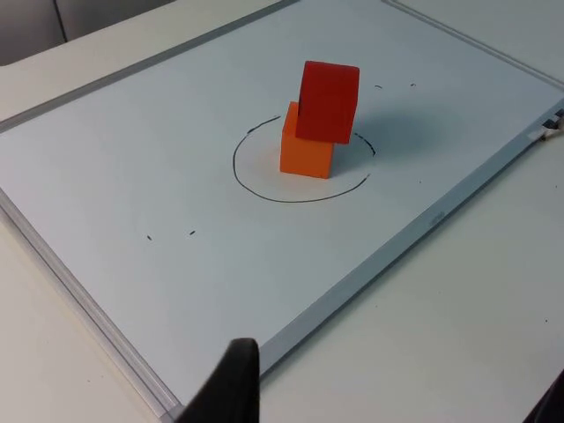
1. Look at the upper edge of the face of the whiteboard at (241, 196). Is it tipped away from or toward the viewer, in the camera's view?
Away from the viewer.
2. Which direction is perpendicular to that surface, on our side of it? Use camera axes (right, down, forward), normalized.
(0.03, -0.66, -0.75)
